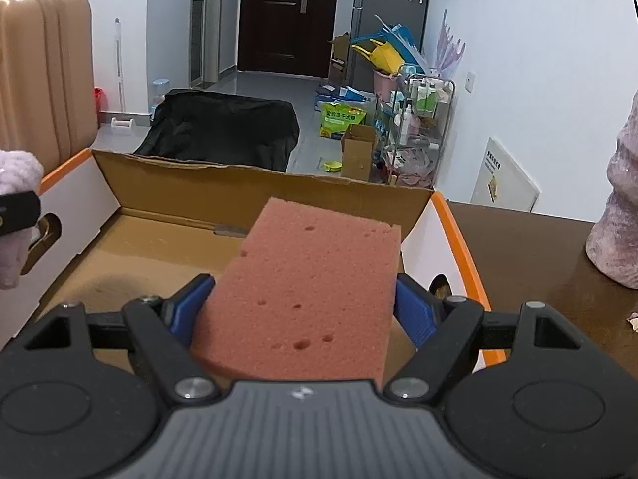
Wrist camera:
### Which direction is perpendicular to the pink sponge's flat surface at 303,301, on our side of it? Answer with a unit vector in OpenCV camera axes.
x=0.10, y=-0.75, z=-0.65

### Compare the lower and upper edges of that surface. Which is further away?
upper

